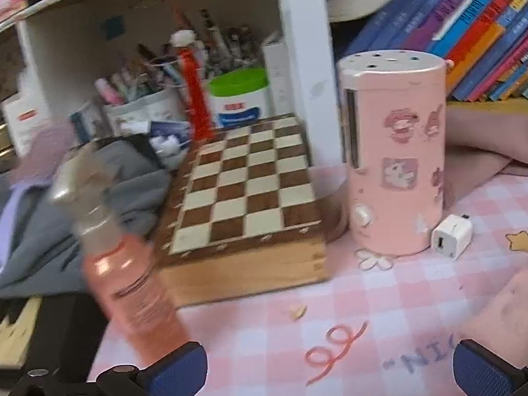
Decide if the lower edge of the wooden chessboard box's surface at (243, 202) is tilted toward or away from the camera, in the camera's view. Toward
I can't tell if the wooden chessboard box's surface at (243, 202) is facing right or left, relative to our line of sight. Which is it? Left
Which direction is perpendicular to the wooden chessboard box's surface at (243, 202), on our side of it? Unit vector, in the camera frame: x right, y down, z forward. (-0.22, -0.83, -0.51)
